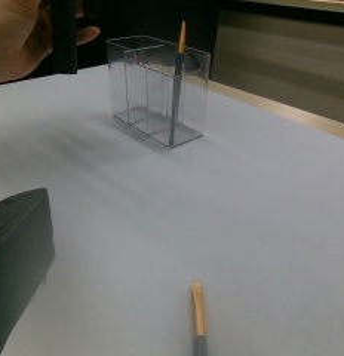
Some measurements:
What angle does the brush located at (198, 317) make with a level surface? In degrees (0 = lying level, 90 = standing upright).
3 deg
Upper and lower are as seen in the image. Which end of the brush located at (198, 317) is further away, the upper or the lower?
upper
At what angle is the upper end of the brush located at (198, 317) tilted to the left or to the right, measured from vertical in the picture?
3 deg left
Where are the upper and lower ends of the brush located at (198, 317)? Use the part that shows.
(196, 282) and (200, 355)
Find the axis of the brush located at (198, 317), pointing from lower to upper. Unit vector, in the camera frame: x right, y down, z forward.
[0.01, -0.59, 0.81]
